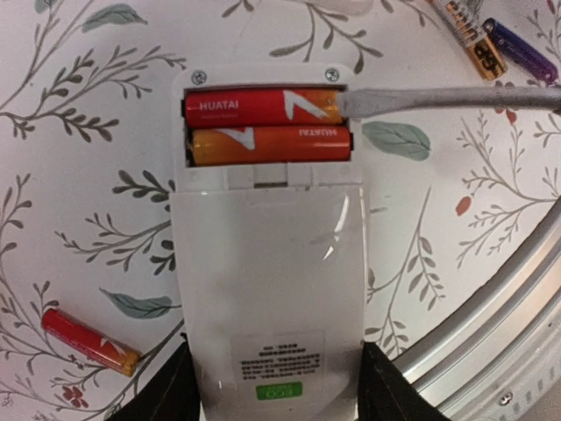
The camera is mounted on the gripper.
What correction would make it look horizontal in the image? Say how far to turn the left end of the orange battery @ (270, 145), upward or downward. turn it upward by 2°
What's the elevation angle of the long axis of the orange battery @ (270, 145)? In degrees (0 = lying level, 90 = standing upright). 2°
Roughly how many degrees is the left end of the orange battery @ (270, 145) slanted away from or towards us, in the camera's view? towards us by 4°
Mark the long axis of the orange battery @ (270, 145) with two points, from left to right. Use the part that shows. (190, 150) and (351, 144)
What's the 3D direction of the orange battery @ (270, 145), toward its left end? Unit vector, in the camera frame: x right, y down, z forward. (-0.99, 0.05, -0.09)
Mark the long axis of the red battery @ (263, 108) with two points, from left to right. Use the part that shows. (185, 111) and (342, 109)
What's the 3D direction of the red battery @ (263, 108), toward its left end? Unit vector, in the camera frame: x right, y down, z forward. (-0.99, 0.04, -0.09)
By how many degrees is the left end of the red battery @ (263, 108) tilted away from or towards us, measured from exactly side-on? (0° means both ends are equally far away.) towards us by 3°
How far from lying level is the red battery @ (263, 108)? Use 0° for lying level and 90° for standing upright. 2°
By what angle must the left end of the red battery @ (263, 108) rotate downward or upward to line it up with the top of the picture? turn it upward by 1°
